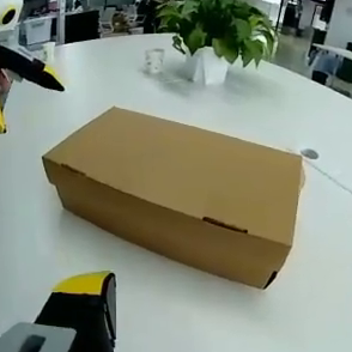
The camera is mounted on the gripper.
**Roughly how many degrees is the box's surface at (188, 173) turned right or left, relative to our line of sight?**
4° right

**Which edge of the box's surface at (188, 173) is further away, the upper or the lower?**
upper

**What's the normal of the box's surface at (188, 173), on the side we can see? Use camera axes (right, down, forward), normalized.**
x=0.01, y=-0.78, z=-0.63

